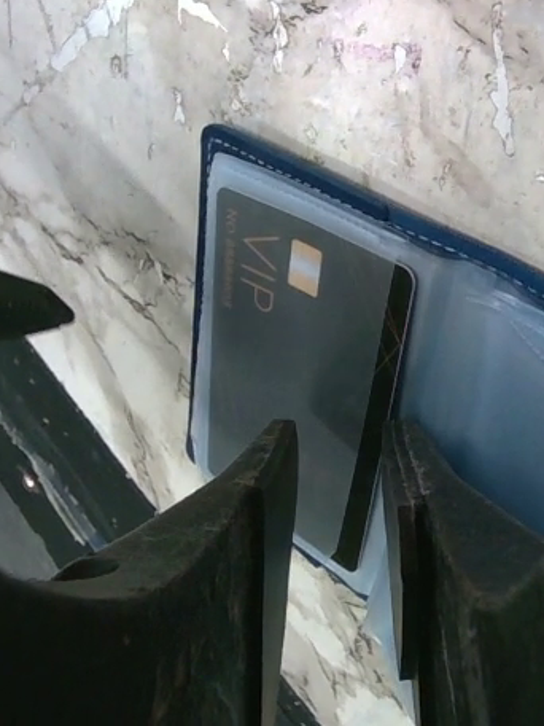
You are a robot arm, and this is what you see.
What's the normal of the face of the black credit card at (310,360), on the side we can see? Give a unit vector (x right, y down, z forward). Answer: [-0.72, 0.33, -0.61]
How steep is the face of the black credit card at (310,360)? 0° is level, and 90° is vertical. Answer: 3°.
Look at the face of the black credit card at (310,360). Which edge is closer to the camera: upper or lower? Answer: The upper edge.
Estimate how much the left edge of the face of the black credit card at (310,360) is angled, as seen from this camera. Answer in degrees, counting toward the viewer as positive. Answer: -46
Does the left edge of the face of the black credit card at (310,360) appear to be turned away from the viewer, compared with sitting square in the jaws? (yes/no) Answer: Yes.
